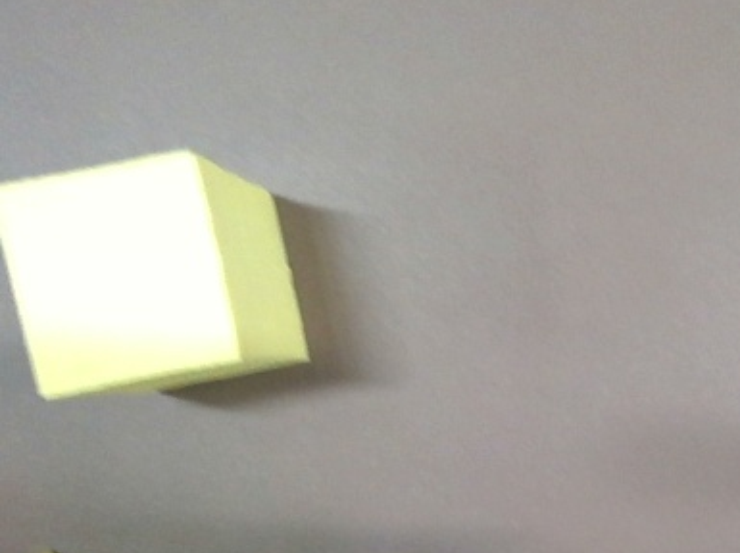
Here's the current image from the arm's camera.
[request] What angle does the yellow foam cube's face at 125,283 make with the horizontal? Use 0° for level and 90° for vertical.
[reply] 1 deg.
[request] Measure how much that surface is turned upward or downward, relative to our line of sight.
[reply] 4 deg upward.
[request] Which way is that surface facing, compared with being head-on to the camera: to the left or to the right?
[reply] To the left.
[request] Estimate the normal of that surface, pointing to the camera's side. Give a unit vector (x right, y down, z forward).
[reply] (-0.25, -0.09, -0.96)
